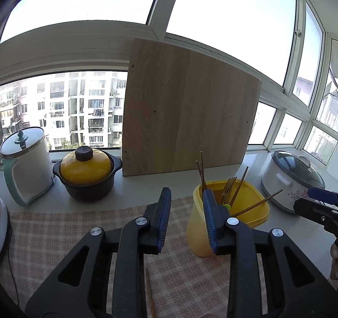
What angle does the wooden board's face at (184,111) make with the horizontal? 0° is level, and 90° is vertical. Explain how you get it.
Normal (right, down, forward): [0.38, 0.43, -0.82]
Up: [0.17, -0.84, -0.52]
Result: 83°
